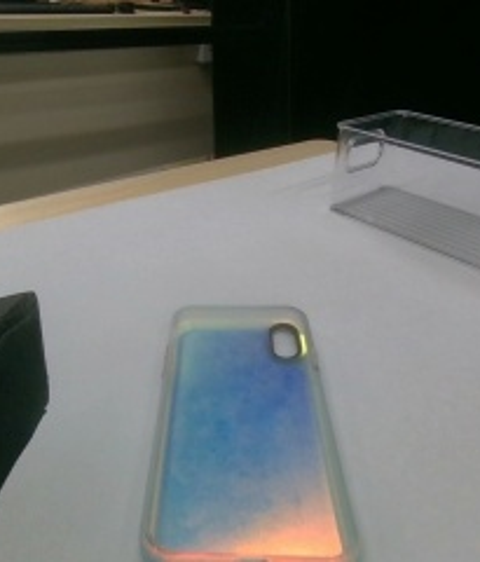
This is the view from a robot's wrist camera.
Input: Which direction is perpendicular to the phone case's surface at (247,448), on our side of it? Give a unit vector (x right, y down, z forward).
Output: x=0.06, y=-0.85, z=-0.52
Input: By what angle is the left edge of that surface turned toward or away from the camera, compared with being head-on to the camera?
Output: Toward by 6°
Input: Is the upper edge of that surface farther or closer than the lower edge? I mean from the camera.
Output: Farther
